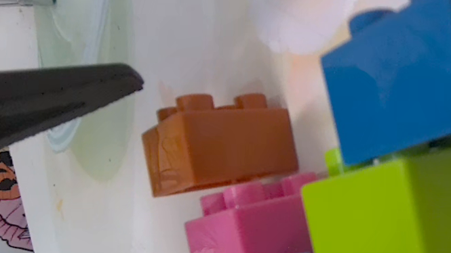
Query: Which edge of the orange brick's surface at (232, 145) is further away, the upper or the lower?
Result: Upper
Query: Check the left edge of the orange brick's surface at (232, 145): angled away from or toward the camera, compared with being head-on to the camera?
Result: Toward
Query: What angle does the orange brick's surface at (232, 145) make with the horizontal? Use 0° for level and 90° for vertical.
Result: 85 degrees
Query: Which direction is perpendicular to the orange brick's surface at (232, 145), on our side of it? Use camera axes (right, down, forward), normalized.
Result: [0.44, -0.24, -0.86]
